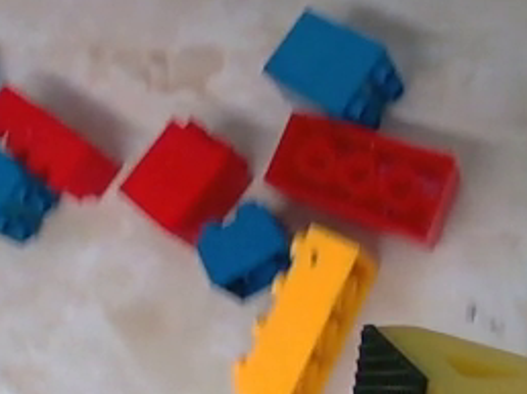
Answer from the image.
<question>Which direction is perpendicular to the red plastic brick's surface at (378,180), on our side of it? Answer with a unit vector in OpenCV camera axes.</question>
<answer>(-0.40, -0.20, -0.90)</answer>
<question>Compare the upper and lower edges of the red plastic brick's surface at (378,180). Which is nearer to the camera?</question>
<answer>lower</answer>
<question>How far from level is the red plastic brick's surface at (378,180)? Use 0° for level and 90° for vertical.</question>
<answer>6 degrees</answer>
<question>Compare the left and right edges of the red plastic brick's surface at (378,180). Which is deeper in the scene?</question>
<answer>left</answer>
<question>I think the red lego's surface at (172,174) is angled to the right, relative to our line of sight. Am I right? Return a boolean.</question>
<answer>false</answer>
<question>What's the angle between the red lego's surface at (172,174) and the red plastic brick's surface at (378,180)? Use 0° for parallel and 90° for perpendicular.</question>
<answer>7 degrees</answer>
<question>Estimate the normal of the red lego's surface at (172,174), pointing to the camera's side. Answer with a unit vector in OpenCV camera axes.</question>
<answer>(-0.32, -0.28, -0.91)</answer>
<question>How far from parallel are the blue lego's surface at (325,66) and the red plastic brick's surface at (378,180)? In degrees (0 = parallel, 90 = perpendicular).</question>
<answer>5 degrees</answer>
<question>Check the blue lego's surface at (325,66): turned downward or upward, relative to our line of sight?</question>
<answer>up</answer>
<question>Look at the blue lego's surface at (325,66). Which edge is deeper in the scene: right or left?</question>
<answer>left</answer>
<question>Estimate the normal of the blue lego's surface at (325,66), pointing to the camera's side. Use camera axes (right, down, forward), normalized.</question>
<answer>(-0.33, -0.26, -0.91)</answer>
